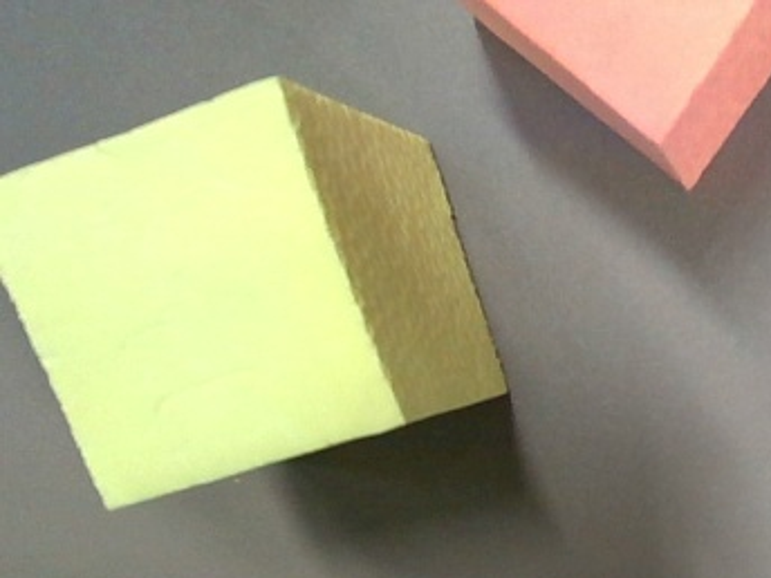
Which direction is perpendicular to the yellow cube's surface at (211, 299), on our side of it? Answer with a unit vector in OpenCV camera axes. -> x=-0.41, y=-0.01, z=-0.91
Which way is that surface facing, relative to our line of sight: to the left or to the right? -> to the left
